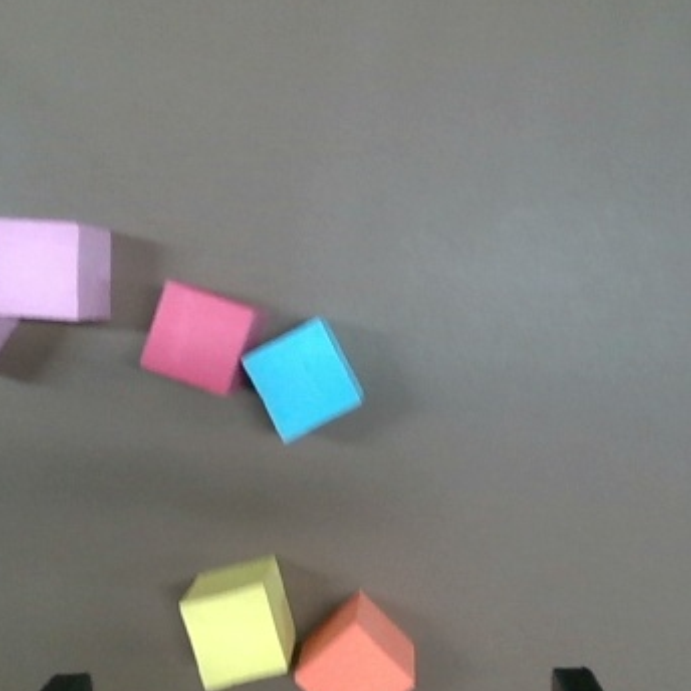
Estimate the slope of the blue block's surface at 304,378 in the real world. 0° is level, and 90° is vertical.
1°
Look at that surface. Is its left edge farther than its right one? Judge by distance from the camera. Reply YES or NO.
YES
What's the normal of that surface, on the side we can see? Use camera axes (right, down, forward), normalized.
x=-0.09, y=0.04, z=-1.00
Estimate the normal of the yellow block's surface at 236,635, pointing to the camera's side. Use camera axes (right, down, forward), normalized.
x=-0.05, y=0.03, z=-1.00
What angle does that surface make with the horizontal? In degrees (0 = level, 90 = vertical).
1°
